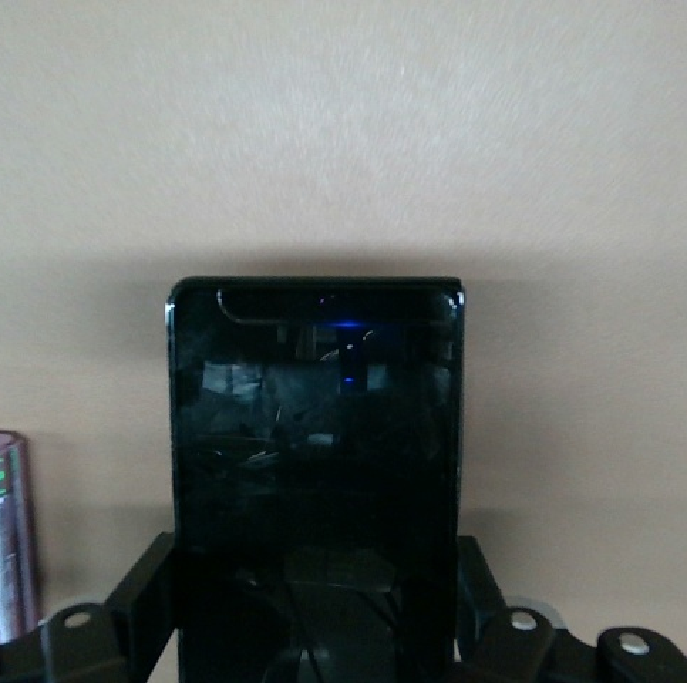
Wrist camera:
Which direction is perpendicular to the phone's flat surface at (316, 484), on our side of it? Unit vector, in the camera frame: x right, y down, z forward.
[-0.05, 0.12, -0.99]
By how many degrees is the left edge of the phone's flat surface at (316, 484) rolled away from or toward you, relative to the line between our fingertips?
away by 2°
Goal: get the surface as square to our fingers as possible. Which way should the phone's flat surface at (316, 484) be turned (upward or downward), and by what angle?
turn it up by 2°
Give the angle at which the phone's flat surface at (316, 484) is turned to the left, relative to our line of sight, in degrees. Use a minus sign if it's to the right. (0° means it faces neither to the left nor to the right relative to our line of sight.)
6
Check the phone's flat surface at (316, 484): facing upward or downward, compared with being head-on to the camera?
down
